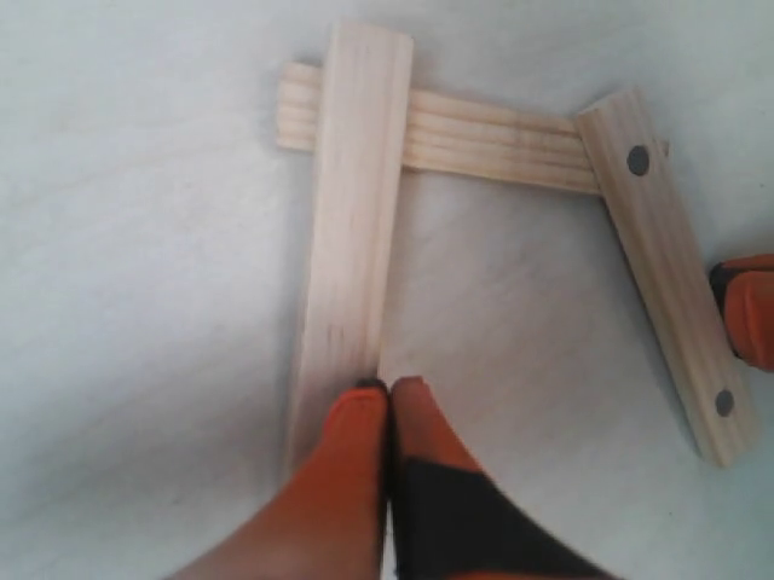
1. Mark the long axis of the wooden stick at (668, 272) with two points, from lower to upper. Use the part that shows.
(737, 464) and (607, 97)
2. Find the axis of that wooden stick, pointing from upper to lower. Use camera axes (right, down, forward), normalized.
(0.39, 0.90, 0.20)
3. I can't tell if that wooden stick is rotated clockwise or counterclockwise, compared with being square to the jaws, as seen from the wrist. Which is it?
counterclockwise
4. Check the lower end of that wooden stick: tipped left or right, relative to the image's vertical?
right
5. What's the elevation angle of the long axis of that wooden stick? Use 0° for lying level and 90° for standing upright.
2°
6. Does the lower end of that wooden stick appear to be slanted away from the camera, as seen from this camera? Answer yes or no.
yes
